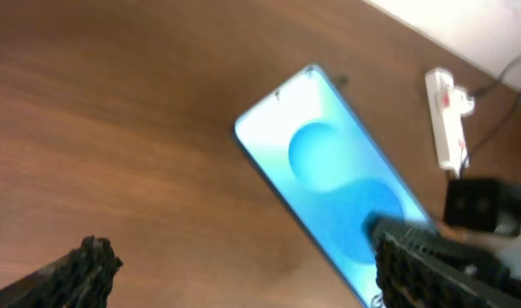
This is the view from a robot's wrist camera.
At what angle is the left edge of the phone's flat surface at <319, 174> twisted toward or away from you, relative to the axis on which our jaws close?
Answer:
10° toward me
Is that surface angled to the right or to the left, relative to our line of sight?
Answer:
To the right
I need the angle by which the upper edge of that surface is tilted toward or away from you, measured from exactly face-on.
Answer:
2° away from me
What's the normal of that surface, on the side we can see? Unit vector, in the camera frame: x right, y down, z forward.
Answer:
[0.22, -0.11, -0.97]
